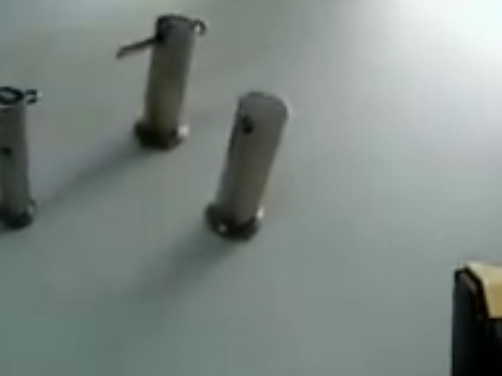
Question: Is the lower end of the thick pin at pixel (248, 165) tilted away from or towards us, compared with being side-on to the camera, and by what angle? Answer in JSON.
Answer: {"direction": "away", "degrees": 42}

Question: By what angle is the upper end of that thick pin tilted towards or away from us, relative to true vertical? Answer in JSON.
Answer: {"direction": "none", "degrees": 0}

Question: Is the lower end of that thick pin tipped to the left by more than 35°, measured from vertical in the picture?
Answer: No

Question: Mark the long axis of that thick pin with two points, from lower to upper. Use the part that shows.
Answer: (228, 237) and (267, 93)

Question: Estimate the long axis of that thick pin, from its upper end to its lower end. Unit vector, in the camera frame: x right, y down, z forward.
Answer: x=-0.20, y=0.70, z=0.69

